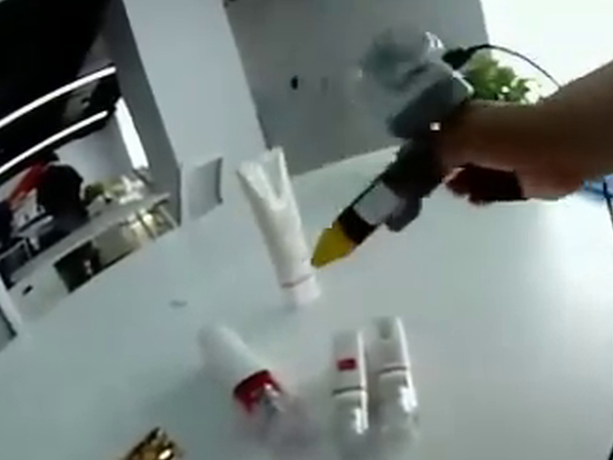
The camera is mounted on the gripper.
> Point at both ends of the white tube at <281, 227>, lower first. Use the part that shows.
<304, 303> and <258, 153>
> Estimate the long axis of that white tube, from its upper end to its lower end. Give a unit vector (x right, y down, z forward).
x=0.26, y=0.93, z=0.27
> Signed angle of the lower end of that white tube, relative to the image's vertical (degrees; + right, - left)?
17
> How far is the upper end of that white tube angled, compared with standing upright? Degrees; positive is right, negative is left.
0
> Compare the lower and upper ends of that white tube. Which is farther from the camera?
the lower end
